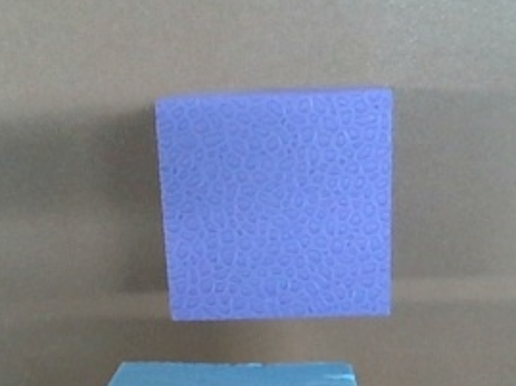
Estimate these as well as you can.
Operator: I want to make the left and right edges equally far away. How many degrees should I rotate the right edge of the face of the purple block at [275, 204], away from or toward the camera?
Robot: turn it away from the camera by 2 degrees
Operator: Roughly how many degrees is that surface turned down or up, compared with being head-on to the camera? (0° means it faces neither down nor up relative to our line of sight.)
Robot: down by 13 degrees
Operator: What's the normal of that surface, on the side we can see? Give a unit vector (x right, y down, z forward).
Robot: x=-0.05, y=0.21, z=-0.98
